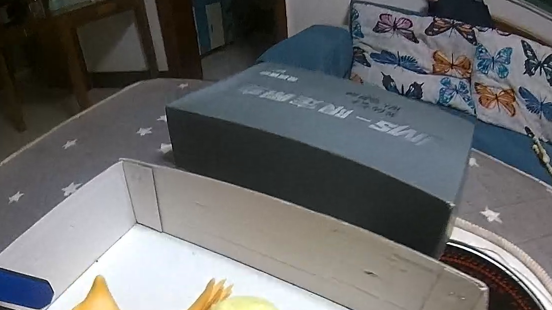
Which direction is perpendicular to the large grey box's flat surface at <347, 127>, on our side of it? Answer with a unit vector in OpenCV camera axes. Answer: (0.02, -0.88, -0.48)
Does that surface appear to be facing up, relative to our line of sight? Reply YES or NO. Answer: YES
